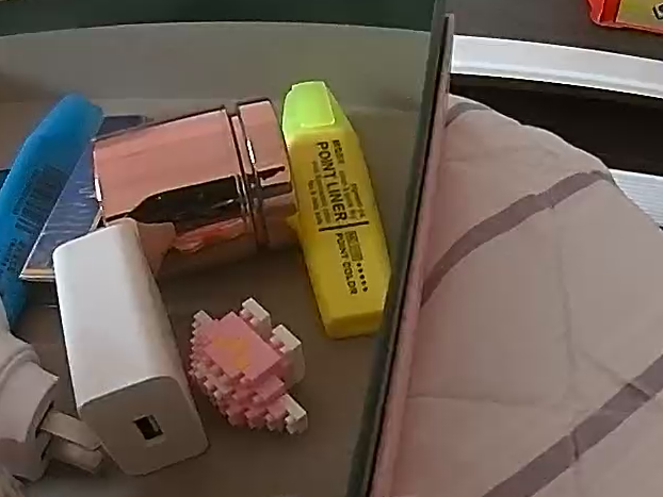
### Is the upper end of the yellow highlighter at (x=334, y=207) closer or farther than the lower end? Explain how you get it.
Ends: upper (x=310, y=81); lower (x=358, y=335)
Axis, lower to upper (right, down, forward): x=-0.13, y=-0.78, z=0.61
Result: Farther

